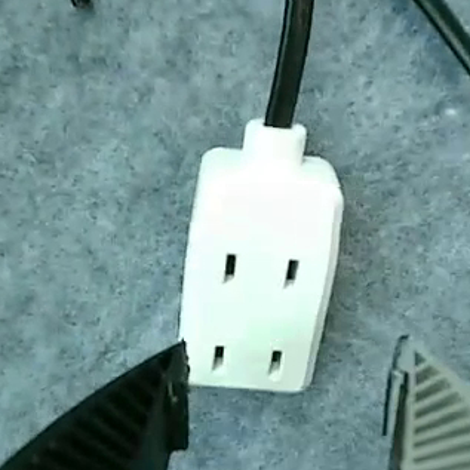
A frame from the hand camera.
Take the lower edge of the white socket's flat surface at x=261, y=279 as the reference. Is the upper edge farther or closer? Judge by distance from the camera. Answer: Closer.
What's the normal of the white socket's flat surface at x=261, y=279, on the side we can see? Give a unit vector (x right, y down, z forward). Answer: x=0.00, y=0.36, z=-0.93
